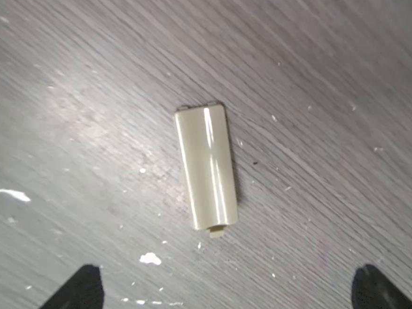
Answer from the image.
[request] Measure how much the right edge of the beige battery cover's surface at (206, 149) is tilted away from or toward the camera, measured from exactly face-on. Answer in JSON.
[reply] {"direction": "toward", "degrees": 2}
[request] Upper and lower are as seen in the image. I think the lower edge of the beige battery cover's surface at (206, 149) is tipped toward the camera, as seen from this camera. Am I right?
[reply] No.
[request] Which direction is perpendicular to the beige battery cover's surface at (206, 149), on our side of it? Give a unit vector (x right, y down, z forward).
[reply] [-0.04, 0.40, -0.92]
